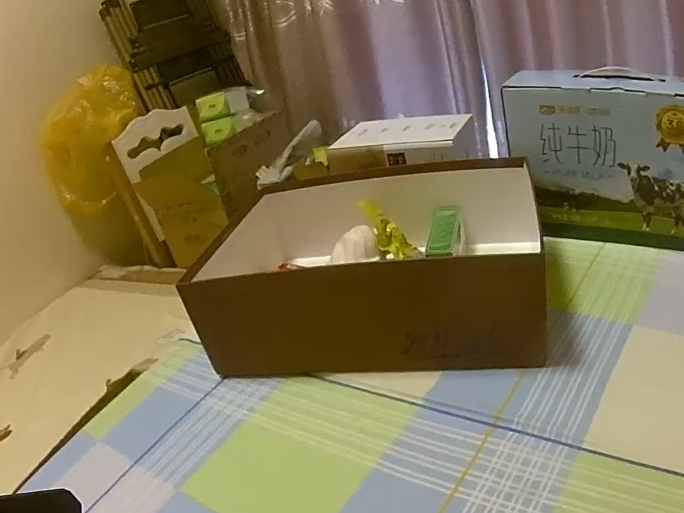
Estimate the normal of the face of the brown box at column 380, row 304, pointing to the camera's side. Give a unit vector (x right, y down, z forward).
[-0.23, 0.49, -0.84]
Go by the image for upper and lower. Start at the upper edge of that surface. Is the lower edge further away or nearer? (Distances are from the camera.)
further away
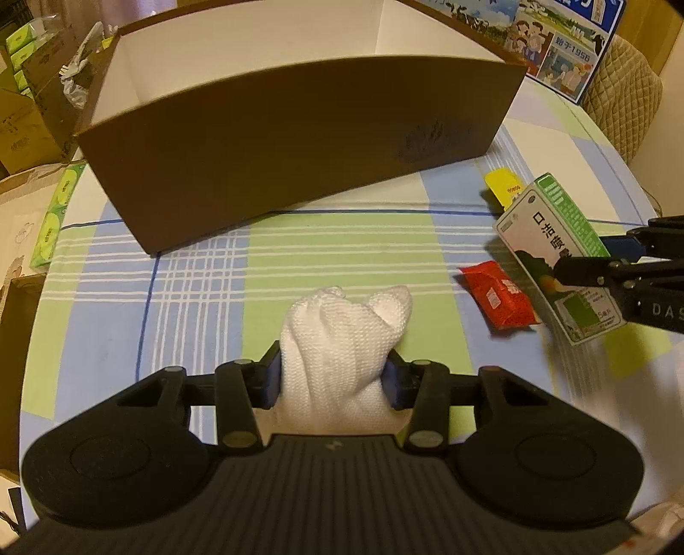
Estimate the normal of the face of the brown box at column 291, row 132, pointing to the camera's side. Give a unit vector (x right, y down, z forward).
[0.44, 0.82, -0.37]
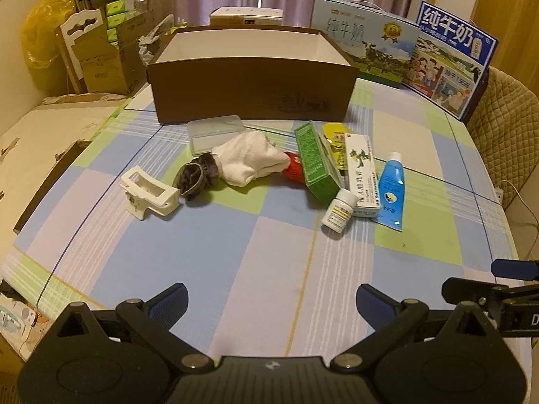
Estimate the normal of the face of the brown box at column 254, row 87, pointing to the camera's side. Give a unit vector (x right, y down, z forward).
[0.11, 0.79, -0.61]
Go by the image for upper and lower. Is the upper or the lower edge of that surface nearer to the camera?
upper
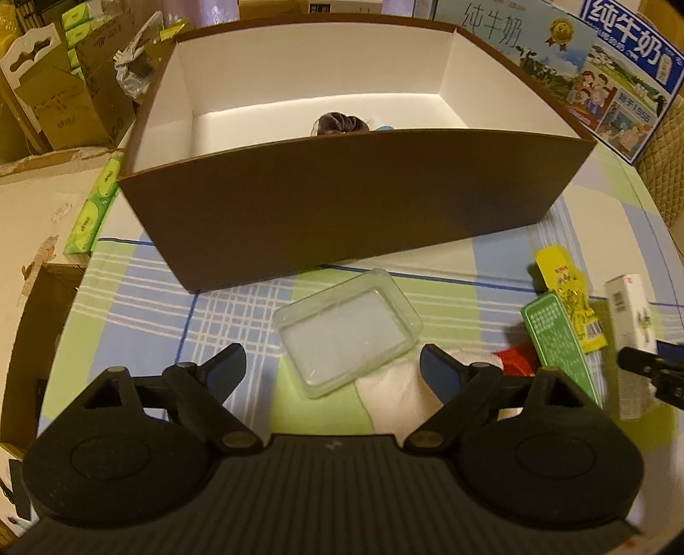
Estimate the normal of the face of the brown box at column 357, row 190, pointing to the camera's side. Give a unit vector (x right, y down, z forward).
[0.27, 0.86, -0.44]
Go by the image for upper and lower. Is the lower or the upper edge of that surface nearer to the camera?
upper
